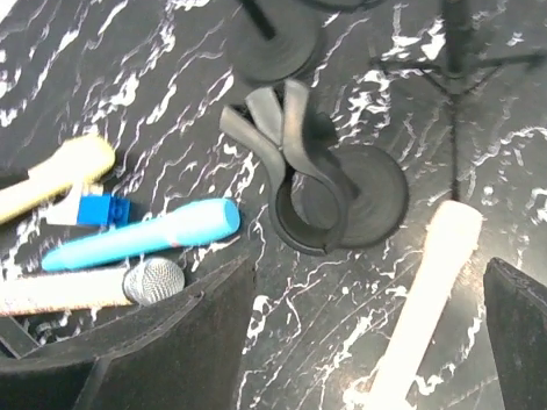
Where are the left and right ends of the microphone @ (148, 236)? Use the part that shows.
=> (41, 265) and (239, 212)
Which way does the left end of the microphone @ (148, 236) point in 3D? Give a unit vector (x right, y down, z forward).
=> (-0.88, 0.24, 0.42)
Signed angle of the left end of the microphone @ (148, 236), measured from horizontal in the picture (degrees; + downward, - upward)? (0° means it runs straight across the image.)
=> 15
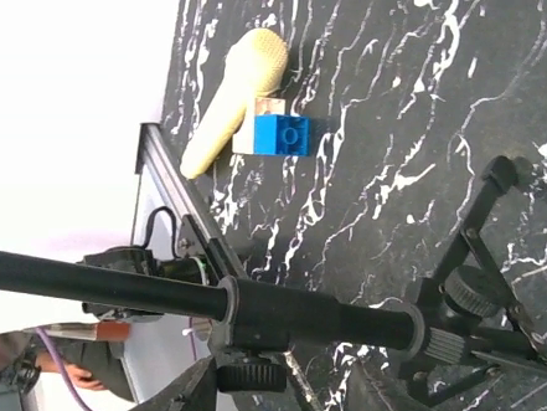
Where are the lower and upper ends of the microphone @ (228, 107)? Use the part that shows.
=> (186, 177) and (274, 31)
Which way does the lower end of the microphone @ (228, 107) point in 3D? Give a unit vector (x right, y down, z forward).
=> (-0.41, 0.36, 0.84)
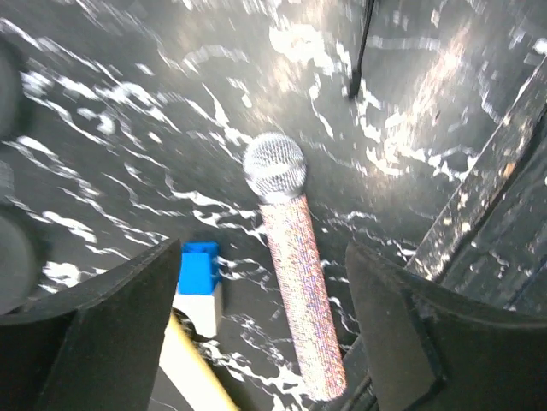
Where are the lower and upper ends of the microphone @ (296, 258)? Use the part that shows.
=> (328, 400) and (268, 132)
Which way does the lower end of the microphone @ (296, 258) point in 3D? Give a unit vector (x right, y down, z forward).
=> (0.22, 0.95, 0.24)
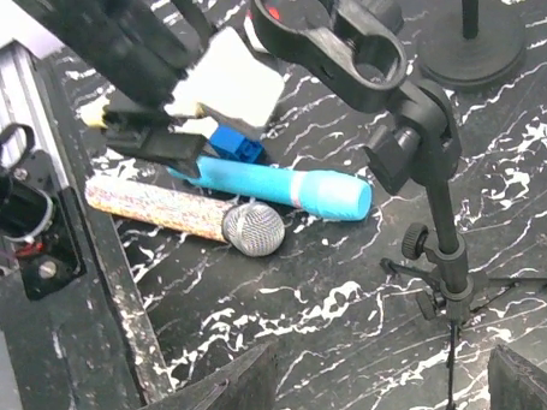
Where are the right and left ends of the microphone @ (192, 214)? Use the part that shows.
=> (283, 238) and (85, 186)
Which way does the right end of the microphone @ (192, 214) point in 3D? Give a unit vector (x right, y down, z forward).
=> (0.80, 0.18, -0.57)
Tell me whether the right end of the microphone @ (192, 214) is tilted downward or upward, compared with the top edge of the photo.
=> downward
